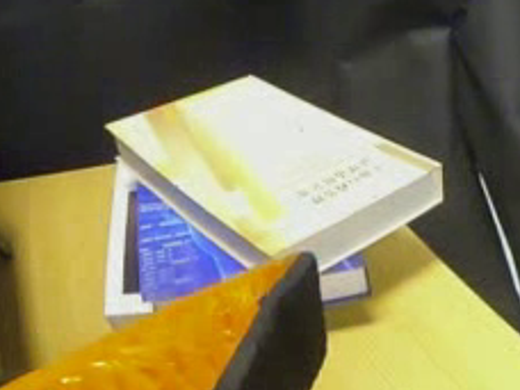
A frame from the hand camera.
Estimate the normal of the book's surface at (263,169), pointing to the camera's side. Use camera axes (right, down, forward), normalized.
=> [-0.18, -0.74, -0.65]
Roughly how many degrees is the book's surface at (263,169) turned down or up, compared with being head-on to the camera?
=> Up by 51°.
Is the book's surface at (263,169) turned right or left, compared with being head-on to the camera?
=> Left.
